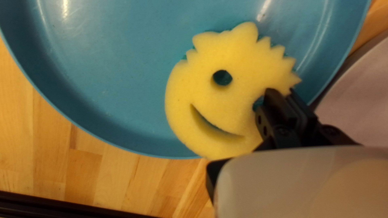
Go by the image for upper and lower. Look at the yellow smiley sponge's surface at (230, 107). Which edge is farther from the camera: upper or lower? lower
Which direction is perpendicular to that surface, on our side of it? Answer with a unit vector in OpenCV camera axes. (-0.16, 0.30, -0.94)
